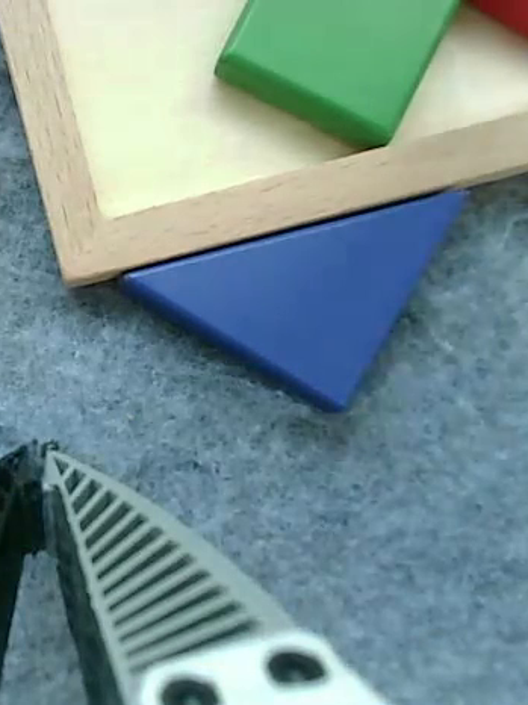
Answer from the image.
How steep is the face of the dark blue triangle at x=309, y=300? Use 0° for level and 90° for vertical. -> 2 degrees
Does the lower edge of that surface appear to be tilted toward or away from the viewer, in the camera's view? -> toward
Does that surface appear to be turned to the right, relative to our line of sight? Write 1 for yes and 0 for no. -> 1
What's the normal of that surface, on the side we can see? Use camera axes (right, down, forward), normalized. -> [0.23, -0.10, -0.97]
